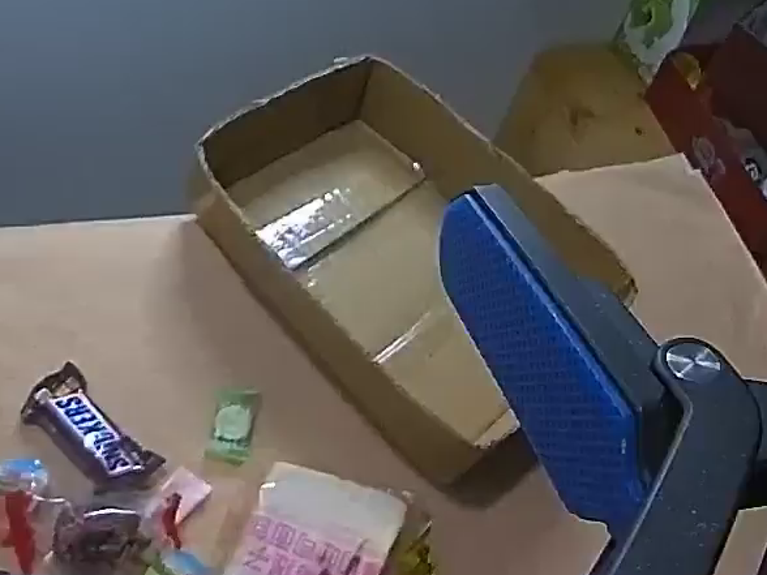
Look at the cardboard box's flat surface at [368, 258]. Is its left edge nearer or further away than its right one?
nearer
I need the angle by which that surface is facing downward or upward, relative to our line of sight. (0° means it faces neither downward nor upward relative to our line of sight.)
34 deg up
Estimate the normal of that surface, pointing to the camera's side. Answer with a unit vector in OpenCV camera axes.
[0.28, -0.51, -0.81]
